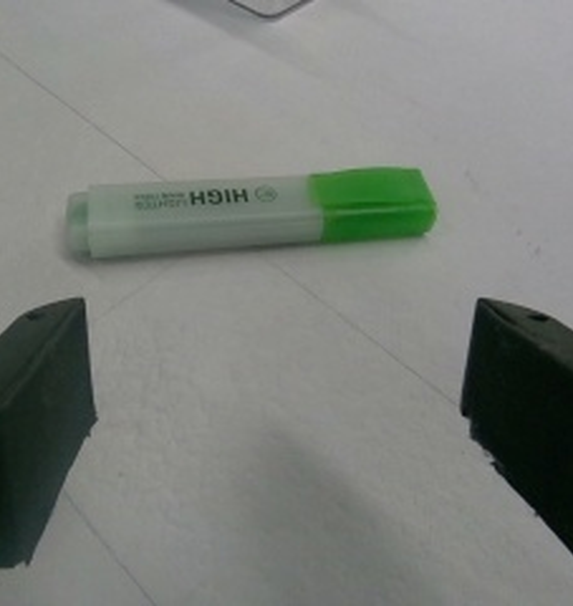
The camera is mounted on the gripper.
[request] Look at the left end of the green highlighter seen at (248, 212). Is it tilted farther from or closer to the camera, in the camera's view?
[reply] closer
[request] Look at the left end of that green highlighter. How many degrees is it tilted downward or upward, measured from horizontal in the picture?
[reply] 5° down
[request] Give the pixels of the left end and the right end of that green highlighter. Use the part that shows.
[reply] (67, 227) and (435, 197)
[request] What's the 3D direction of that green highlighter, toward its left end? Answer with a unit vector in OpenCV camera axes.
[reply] (-0.97, 0.10, -0.21)
